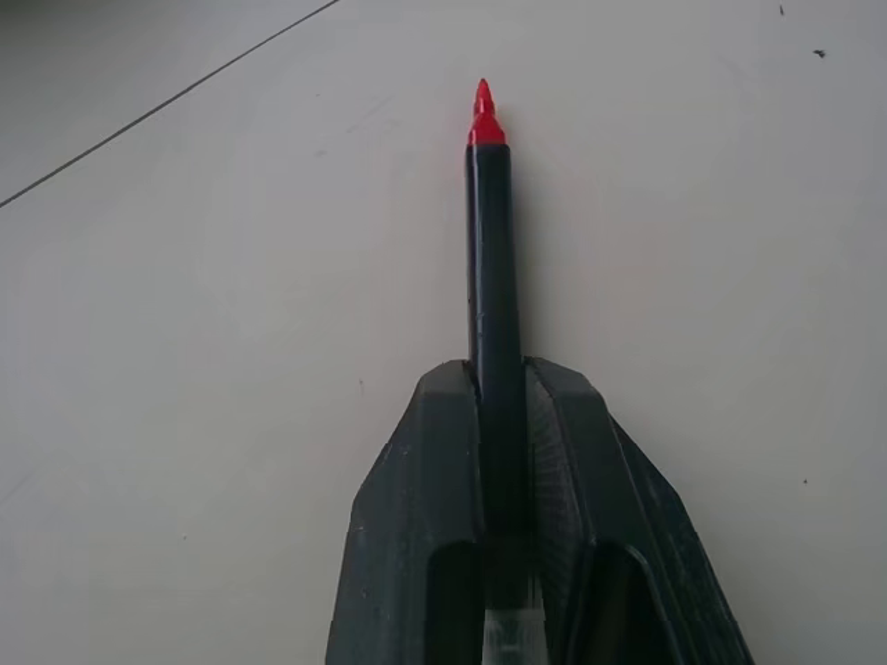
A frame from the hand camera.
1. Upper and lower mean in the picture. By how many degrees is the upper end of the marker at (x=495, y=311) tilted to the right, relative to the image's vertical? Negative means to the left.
-4
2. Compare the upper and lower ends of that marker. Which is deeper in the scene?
Upper.
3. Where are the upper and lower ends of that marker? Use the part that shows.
(x=480, y=79) and (x=509, y=536)
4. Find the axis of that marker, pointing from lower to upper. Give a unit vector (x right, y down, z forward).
[-0.02, -0.92, 0.39]
